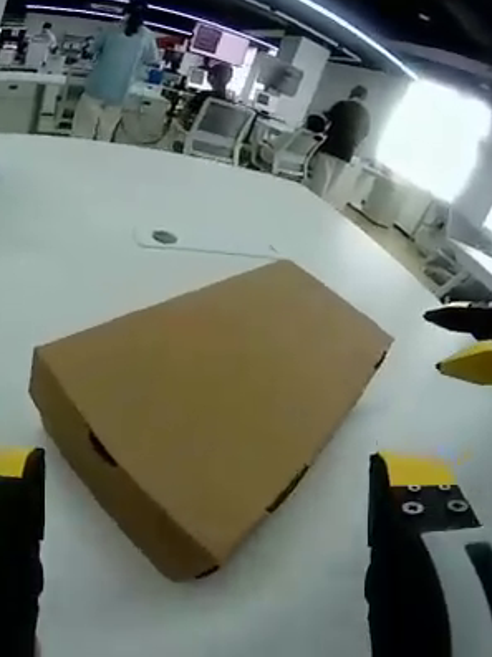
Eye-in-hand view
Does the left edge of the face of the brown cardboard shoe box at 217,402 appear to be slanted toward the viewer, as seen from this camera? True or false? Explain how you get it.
Normal (right, down, forward): x=0.36, y=-0.73, z=-0.59
Result: True
